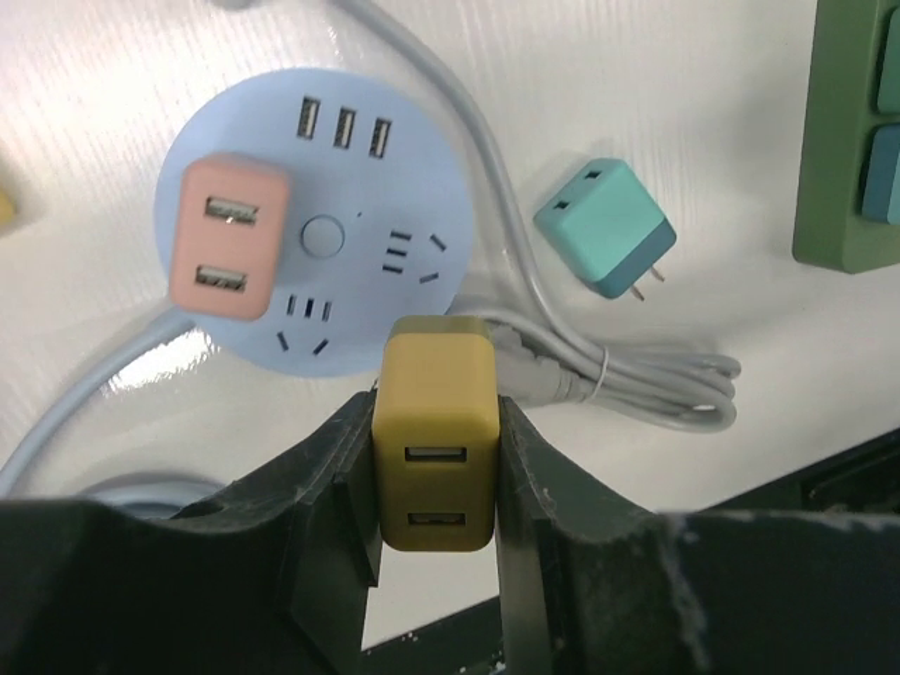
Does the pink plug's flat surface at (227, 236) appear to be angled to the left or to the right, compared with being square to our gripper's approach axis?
right
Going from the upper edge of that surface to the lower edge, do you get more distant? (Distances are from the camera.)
yes
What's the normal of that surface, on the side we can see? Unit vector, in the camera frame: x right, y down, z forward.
(0.24, 0.34, -0.91)
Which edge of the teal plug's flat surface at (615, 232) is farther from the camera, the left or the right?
right
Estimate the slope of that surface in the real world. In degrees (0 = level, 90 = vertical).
3 degrees
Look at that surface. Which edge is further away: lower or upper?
lower
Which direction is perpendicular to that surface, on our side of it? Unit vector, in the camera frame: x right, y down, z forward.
(0.23, 0.31, -0.92)
